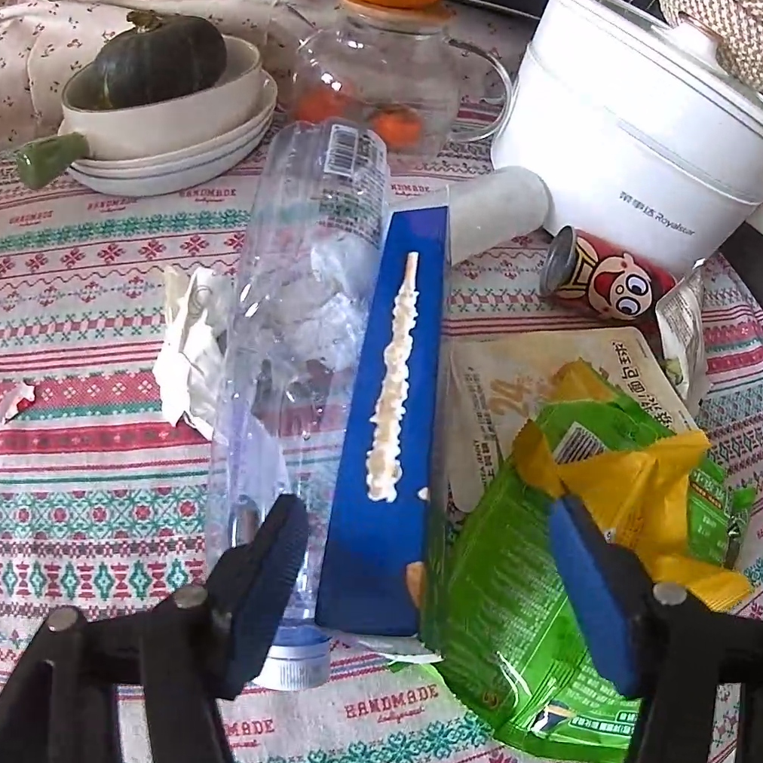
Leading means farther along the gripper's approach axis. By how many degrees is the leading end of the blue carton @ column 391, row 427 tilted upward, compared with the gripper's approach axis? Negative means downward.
38
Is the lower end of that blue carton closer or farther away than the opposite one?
Closer
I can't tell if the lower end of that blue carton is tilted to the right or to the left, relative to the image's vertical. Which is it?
Left
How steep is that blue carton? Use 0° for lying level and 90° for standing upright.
6°
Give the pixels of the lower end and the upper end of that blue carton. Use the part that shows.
column 361, row 650 and column 426, row 203
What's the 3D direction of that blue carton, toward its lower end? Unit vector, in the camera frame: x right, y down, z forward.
x=-0.14, y=0.79, z=-0.60
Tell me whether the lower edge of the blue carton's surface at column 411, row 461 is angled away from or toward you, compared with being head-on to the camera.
Toward
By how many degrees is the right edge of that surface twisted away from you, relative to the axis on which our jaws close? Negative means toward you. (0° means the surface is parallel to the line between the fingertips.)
-6
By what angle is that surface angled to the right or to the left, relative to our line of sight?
Left by 7°
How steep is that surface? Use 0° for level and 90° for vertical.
21°
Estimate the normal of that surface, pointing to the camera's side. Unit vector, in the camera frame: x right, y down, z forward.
x=-0.16, y=-0.62, z=-0.77
